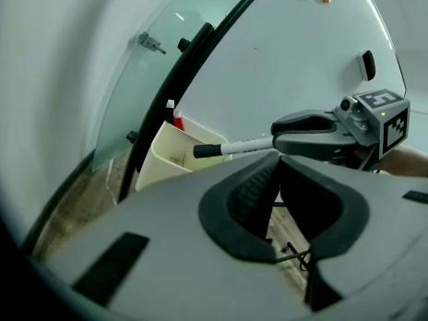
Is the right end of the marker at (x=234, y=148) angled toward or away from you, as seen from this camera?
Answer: Toward me
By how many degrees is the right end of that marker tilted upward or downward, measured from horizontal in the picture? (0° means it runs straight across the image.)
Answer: Upward by 7°
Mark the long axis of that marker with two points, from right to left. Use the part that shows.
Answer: (x=273, y=142) and (x=193, y=152)
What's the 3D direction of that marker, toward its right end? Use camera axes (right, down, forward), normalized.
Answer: [0.90, -0.08, -0.42]
